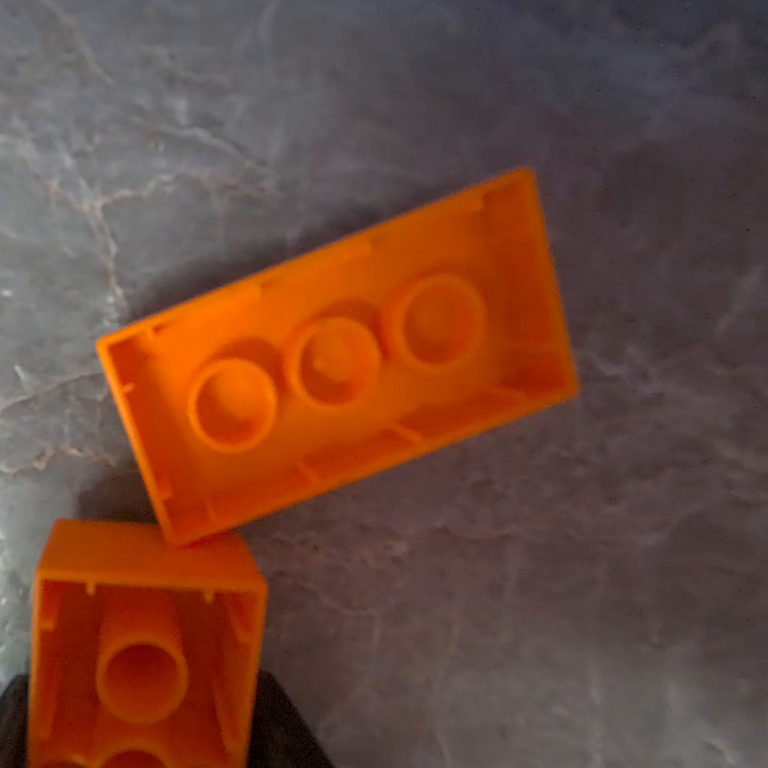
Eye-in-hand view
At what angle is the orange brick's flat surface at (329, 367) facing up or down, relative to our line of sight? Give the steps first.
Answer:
Normal (right, down, forward): x=0.44, y=0.17, z=-0.88
Result: down by 9 deg
